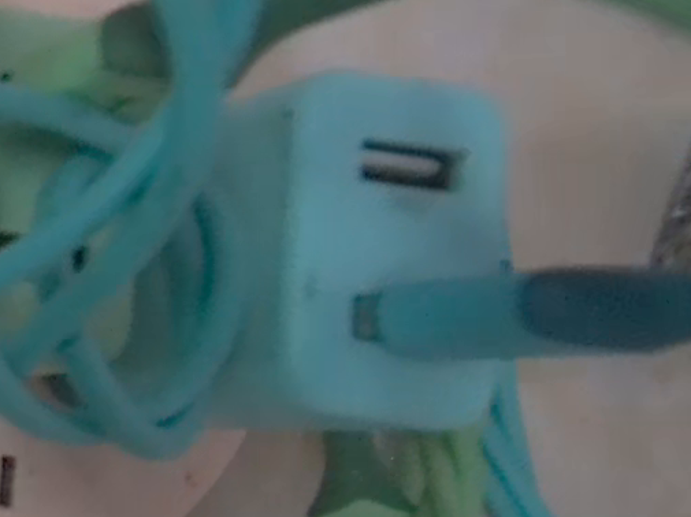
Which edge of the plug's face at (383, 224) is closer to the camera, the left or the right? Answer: The left edge.
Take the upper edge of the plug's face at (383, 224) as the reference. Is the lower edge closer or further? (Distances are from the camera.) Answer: Closer.
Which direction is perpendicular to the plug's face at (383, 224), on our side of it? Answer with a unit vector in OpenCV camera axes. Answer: [0.69, -0.14, -0.71]
